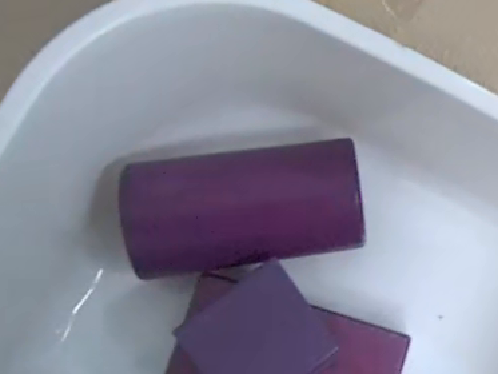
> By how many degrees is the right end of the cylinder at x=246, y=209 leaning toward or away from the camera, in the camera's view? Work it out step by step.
Ends: right x=361, y=192; left x=121, y=227
Axis, left to right (right, down, forward): x=0.99, y=-0.15, z=-0.09
Result: 6° toward the camera.
